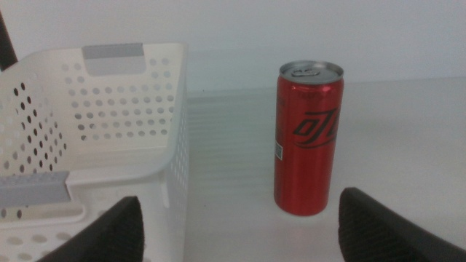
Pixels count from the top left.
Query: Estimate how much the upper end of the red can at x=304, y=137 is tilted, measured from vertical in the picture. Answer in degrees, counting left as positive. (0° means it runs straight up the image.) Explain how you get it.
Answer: Ends: upper x=308, y=60; lower x=301, y=215
Result: -3
